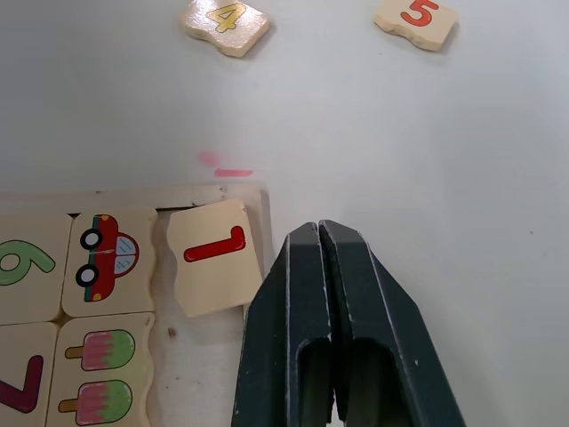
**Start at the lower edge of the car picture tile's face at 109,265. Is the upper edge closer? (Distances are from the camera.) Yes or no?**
No.

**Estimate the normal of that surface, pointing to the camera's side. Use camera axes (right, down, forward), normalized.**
x=0.06, y=-0.36, z=-0.93

